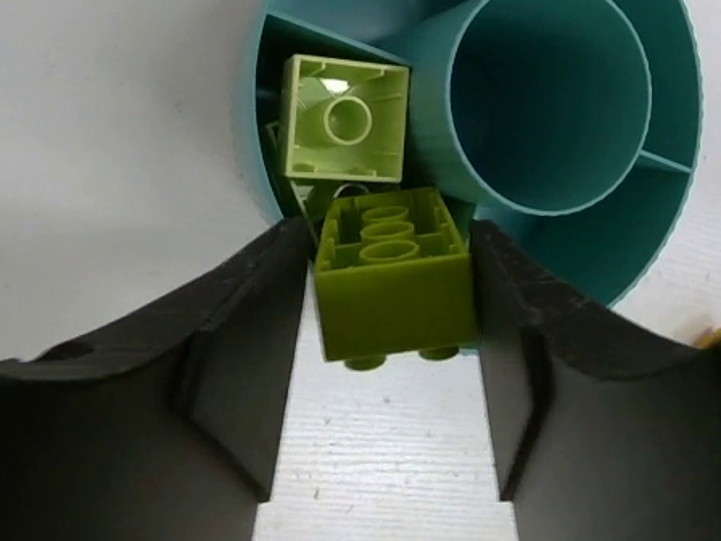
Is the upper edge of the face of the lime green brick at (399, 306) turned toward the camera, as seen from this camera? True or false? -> True.
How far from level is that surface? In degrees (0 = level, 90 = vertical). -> 18 degrees.
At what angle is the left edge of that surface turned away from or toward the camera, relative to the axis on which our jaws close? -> 4 degrees toward the camera.
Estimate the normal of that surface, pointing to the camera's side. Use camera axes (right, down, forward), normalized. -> x=-0.01, y=0.23, z=-0.97
